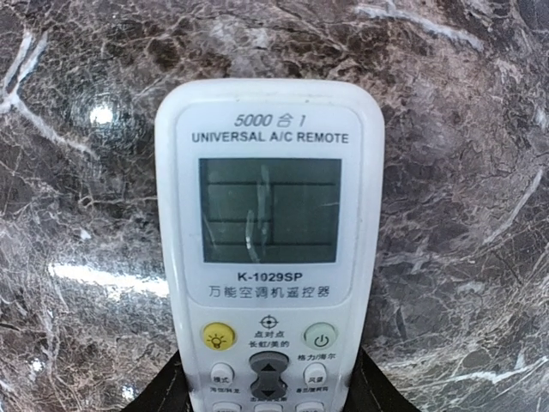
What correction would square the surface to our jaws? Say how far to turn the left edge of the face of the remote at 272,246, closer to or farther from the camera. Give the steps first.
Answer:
Normal (right, down, forward): (0.02, 0.24, -0.97)
Line between the fingertips: (1.00, -0.01, 0.02)
Result: 0°
